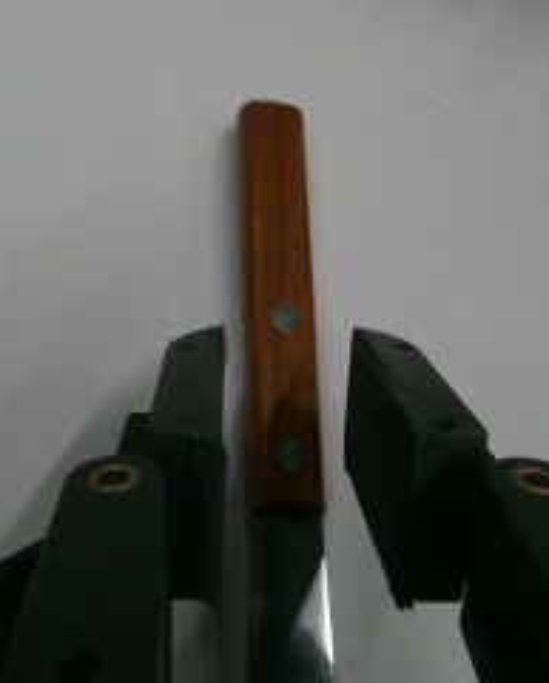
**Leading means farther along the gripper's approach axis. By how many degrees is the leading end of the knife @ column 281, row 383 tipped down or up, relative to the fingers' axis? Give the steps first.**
Ends: upper column 269, row 102; lower column 295, row 681
Axis, lower to upper (right, down, forward): [-0.04, -0.89, 0.45]
Fingers: [-0.06, -0.30, 0.95]
Result: up by 46 degrees

